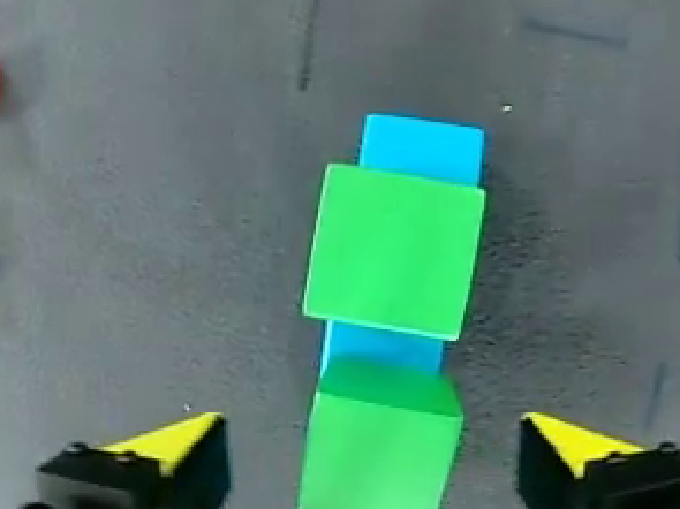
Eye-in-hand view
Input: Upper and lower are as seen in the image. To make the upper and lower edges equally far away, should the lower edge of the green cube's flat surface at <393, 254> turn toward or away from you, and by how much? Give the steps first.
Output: Normal (right, down, forward): x=-0.14, y=0.08, z=-0.99
Result: turn it toward me by 5°
